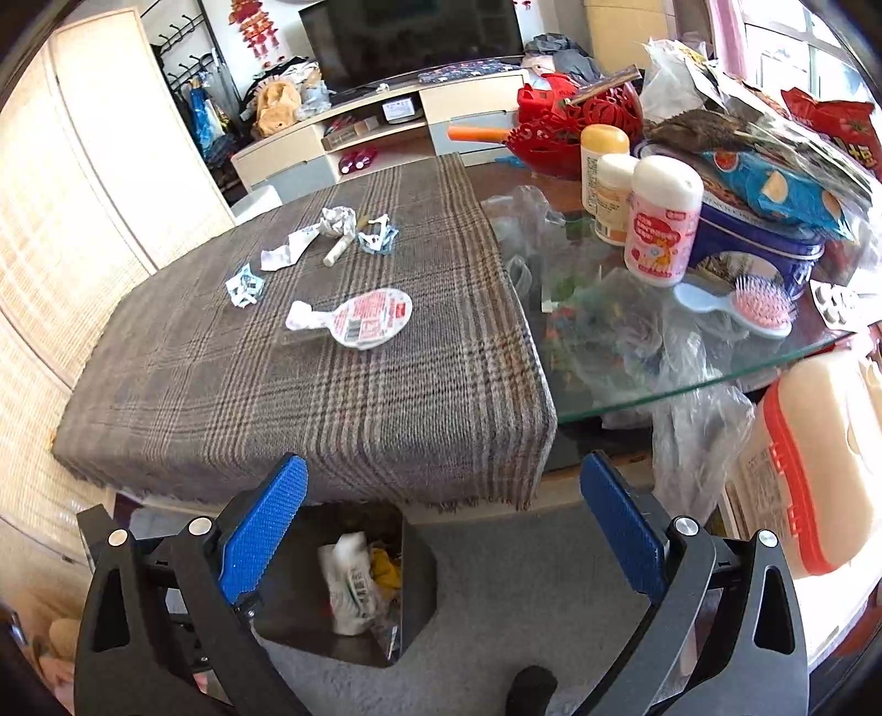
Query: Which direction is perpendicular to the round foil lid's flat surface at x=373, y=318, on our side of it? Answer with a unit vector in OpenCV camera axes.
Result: x=-0.17, y=-0.64, z=-0.75
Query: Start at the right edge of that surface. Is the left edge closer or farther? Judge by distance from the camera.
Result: farther
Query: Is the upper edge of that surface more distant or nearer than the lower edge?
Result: more distant
